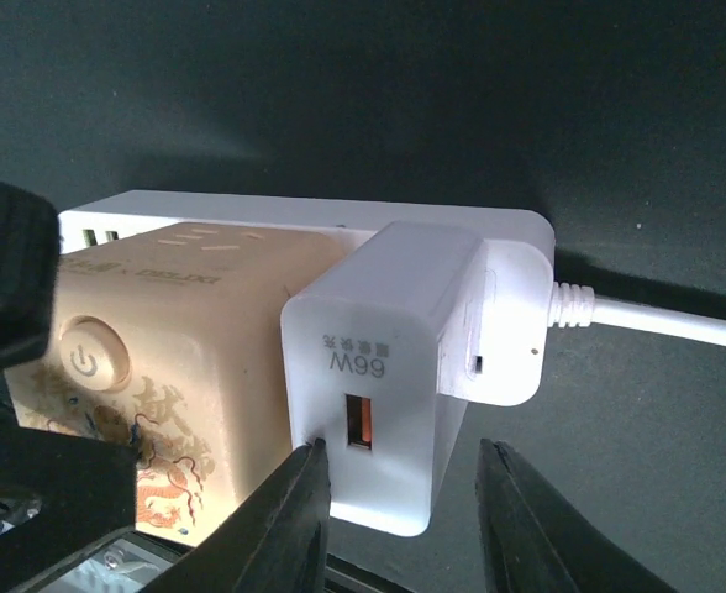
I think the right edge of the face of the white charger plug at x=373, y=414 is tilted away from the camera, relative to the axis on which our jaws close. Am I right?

Nope.

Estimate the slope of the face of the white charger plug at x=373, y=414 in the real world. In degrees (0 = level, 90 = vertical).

5°.

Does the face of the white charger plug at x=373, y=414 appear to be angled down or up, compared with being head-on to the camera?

Down.

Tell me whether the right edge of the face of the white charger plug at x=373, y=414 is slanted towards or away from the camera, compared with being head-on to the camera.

Towards the camera.

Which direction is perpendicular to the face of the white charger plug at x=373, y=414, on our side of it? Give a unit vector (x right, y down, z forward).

(-0.38, 0.32, -0.86)

